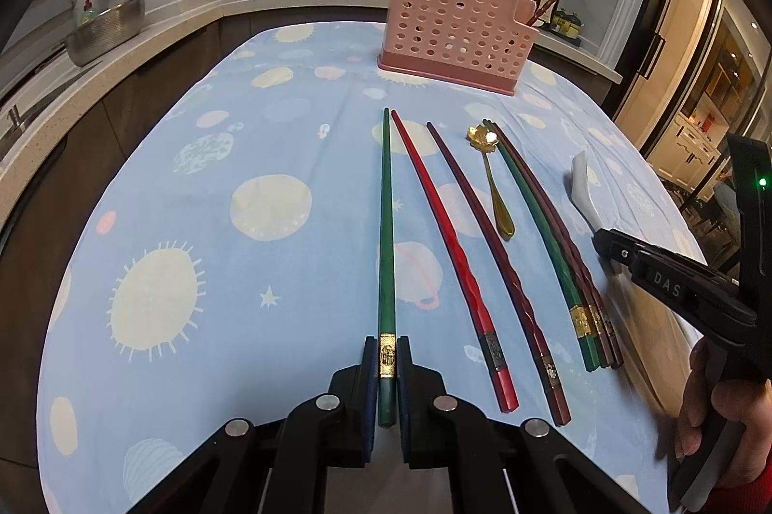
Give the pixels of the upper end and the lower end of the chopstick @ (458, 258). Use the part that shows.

(392, 110) and (511, 411)

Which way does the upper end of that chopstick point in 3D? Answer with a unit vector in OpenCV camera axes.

[-0.21, -0.82, 0.52]

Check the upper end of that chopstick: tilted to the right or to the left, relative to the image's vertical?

Left

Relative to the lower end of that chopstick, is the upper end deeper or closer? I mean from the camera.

Deeper

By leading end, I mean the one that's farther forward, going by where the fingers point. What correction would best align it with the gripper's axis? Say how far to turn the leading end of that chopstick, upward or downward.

Turn it 44° down

